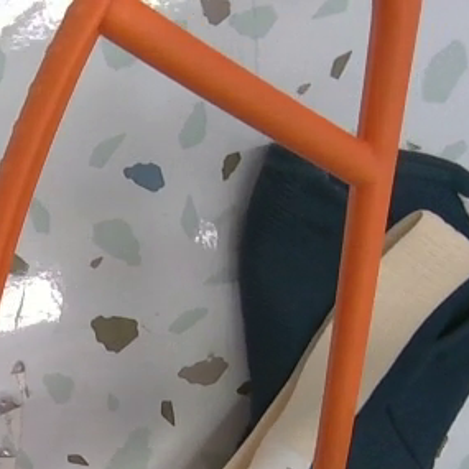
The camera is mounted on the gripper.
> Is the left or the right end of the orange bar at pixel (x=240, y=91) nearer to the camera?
Left.
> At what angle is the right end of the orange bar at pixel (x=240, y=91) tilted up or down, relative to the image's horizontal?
33° down.
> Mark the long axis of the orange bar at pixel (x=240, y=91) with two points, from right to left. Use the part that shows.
(x=373, y=177) and (x=109, y=7)
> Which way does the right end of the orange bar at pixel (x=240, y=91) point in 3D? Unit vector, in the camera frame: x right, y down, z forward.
x=0.72, y=0.41, z=0.56
